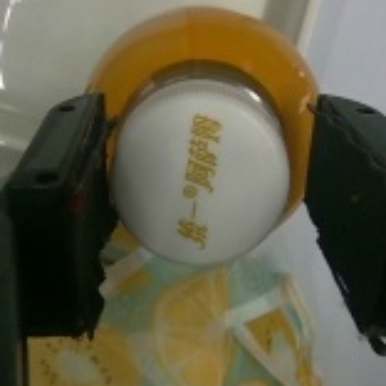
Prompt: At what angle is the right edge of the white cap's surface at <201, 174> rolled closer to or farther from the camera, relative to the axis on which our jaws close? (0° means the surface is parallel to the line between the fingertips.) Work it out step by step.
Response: Normal (right, down, forward): [-0.06, 0.37, -0.93]
Line between the fingertips: [1.00, 0.00, 0.06]
Result: 7° closer

